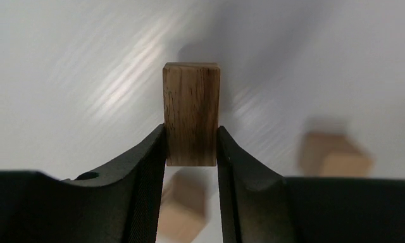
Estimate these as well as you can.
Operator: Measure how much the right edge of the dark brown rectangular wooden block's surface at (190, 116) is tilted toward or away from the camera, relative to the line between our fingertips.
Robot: 1° away.
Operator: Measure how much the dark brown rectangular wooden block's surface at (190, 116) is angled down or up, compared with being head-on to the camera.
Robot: 24° down.
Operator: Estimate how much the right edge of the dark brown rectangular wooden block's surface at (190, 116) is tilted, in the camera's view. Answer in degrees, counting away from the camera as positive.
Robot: -2
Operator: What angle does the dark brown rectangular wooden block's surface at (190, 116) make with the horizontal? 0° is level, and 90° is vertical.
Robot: 1°.
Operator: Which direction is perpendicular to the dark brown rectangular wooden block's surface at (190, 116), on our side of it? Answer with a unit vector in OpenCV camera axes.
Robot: [0.01, 0.43, -0.90]
